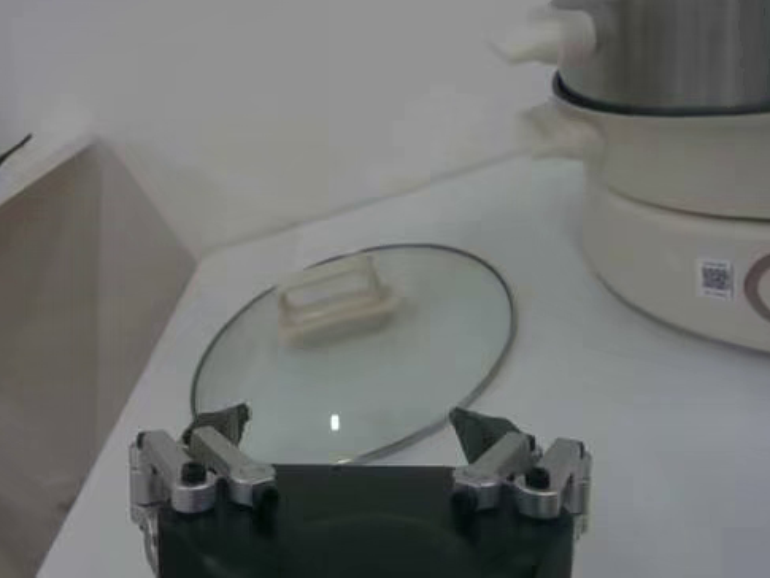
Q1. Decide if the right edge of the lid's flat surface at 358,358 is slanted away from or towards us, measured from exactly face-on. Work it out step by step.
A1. Normal (right, down, forward): x=-0.27, y=-0.79, z=-0.54
Result: towards us

